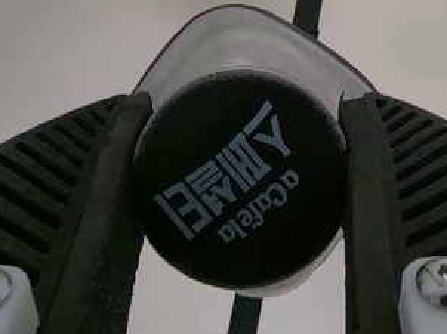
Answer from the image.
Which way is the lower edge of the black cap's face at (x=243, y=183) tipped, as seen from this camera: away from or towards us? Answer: away from us
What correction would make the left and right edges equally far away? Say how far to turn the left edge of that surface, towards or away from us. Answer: turn it 4° towards us
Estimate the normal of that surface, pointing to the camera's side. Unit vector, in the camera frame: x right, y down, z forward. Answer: [-0.11, 0.28, -0.95]
